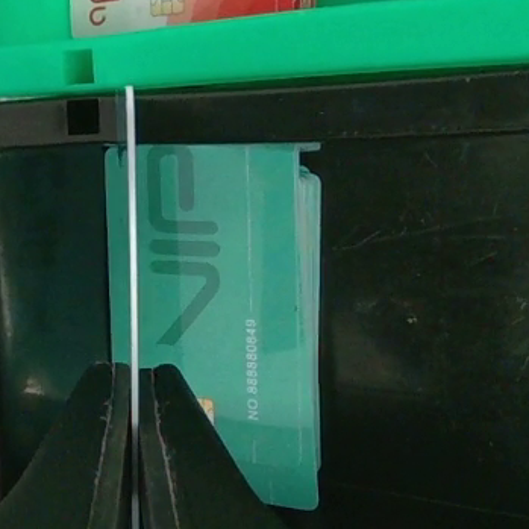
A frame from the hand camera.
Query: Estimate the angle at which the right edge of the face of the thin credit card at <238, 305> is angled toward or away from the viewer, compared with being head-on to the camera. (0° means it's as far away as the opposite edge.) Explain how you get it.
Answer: Normal (right, down, forward): (-0.20, 0.17, -0.96)
Result: 14 deg toward
